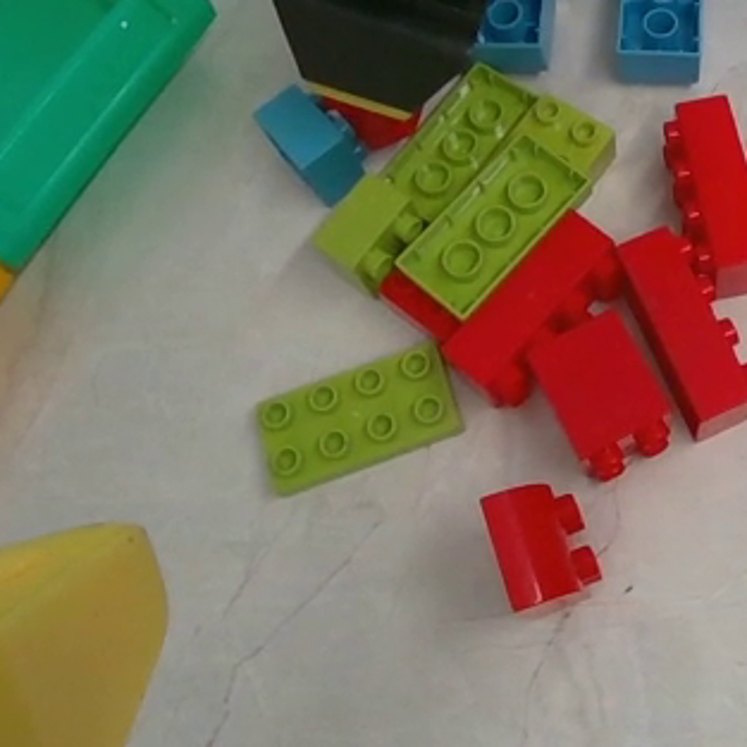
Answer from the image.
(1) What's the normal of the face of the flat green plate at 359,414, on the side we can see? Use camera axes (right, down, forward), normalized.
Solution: [-0.29, -0.25, -0.93]
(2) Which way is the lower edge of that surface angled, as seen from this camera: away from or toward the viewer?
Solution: Toward.
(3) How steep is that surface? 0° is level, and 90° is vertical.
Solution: 2 degrees.
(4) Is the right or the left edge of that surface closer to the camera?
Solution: Right.
